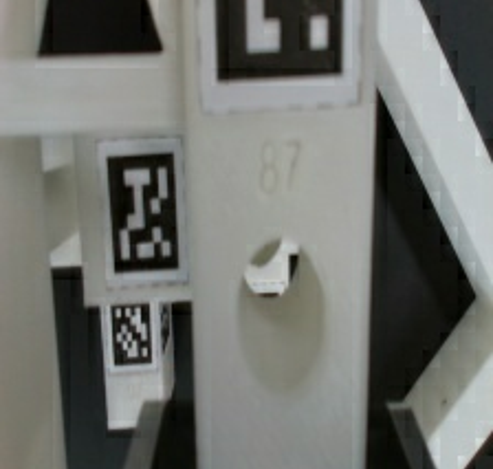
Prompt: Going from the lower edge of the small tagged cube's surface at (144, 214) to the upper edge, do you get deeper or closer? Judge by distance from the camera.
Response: Closer.

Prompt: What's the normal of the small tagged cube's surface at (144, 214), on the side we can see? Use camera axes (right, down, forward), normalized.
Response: (-0.03, 0.18, -0.98)

